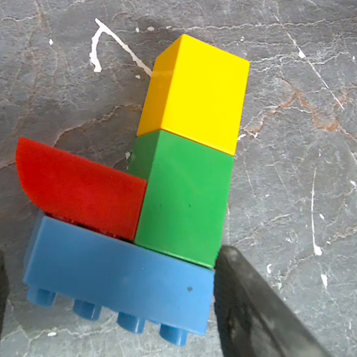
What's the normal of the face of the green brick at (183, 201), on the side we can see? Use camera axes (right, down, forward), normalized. x=0.41, y=0.00, z=-0.91
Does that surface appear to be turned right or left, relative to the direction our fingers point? Right.
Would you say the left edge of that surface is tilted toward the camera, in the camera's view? Yes.
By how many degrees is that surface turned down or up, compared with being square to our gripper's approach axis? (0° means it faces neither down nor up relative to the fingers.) Up by 41°.
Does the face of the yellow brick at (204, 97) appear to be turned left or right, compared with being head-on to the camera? Right.
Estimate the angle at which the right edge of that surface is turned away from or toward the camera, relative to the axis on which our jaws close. Away by 13°.
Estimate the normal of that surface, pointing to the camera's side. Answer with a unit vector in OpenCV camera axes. x=0.40, y=0.01, z=-0.92
